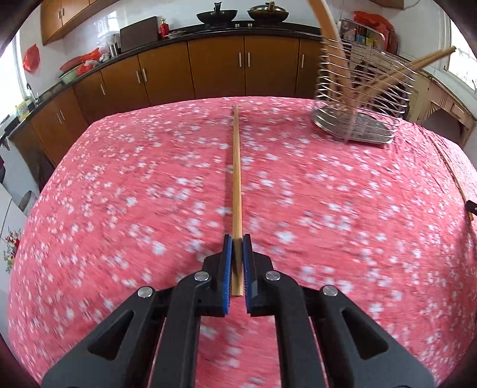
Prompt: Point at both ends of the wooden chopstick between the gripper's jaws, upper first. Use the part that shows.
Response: column 236, row 105 and column 238, row 295

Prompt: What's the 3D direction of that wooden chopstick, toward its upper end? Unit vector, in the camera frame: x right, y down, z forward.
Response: x=-0.01, y=-0.78, z=0.62

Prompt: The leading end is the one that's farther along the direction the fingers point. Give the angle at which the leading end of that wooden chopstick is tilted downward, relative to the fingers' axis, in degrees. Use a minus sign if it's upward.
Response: -36

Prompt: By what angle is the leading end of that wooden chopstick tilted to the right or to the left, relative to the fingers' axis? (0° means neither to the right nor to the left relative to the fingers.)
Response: 0 degrees

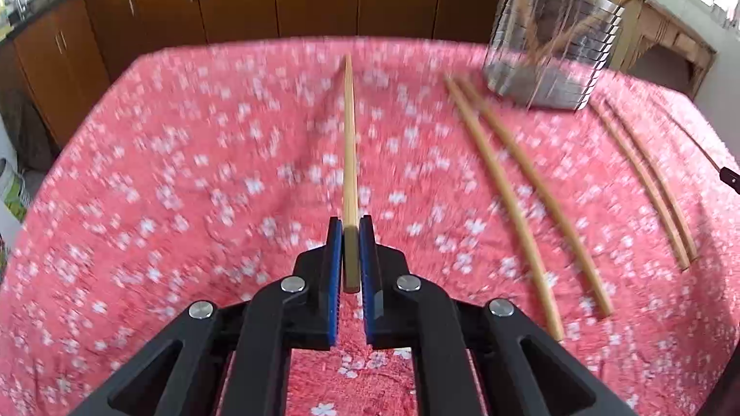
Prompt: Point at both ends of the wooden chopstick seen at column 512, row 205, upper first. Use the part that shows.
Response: column 444, row 76 and column 559, row 341

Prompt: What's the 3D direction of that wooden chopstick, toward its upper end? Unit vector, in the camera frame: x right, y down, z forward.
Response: x=-0.10, y=-0.82, z=0.56

